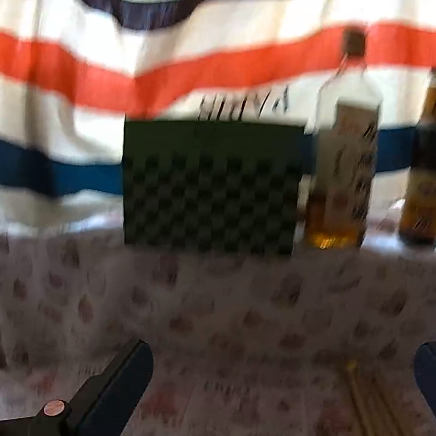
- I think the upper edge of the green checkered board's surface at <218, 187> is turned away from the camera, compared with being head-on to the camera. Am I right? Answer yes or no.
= no
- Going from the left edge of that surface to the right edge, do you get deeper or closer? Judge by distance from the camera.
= closer
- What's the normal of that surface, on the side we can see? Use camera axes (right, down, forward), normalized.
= x=-0.14, y=0.26, z=-0.96
